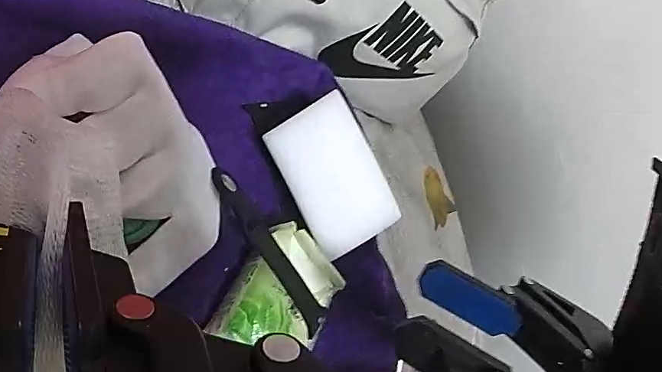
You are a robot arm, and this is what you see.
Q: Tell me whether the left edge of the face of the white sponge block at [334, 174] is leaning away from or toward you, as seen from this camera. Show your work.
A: Normal (right, down, forward): x=0.14, y=0.04, z=-0.99
Result: toward
